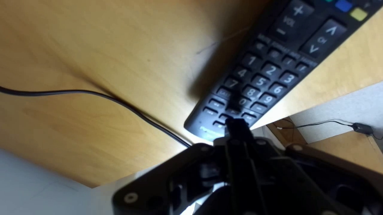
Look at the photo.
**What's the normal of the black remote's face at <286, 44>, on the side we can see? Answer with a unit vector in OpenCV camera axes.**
x=-0.11, y=0.69, z=-0.72

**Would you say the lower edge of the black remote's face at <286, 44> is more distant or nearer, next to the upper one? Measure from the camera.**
More distant.

